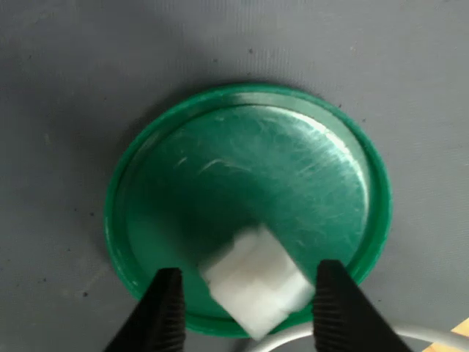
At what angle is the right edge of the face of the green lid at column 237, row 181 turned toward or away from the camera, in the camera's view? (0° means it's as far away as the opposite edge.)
2° away
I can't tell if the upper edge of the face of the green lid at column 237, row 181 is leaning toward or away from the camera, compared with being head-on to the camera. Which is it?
toward
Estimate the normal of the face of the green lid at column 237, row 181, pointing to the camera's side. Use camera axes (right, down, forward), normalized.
x=0.03, y=0.41, z=-0.91
